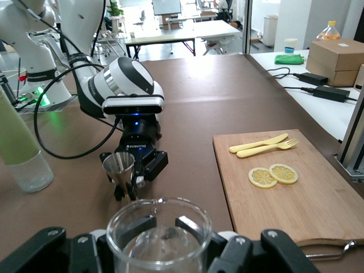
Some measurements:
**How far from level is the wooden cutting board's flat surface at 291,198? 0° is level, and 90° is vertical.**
1 deg.

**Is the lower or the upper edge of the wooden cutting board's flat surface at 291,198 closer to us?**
Lower.

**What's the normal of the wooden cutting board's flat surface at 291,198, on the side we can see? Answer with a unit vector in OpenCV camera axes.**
[-0.08, -0.84, -0.53]

